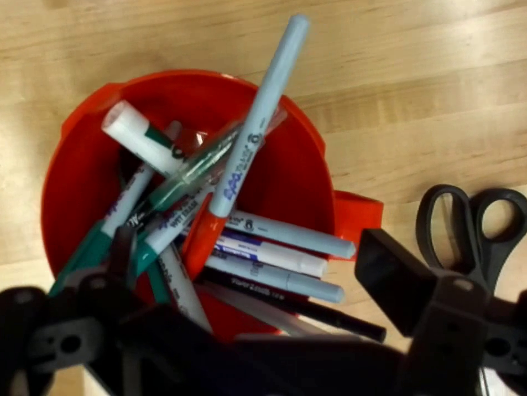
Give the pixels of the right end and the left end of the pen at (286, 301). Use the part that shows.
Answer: (385, 336) and (201, 271)
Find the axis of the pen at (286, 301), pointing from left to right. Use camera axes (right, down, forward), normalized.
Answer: (0.87, 0.17, -0.46)
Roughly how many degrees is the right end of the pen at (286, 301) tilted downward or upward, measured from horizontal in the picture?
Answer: 20° down
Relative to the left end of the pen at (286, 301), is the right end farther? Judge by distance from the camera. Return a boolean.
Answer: false
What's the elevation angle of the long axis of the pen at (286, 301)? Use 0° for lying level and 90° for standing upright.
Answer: 40°
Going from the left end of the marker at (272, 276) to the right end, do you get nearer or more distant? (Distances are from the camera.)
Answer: nearer
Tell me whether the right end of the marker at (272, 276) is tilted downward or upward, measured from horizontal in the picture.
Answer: down
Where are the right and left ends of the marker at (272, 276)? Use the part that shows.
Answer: (344, 296) and (207, 258)
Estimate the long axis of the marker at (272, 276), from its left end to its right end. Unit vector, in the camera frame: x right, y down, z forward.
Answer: (0.90, 0.15, -0.40)
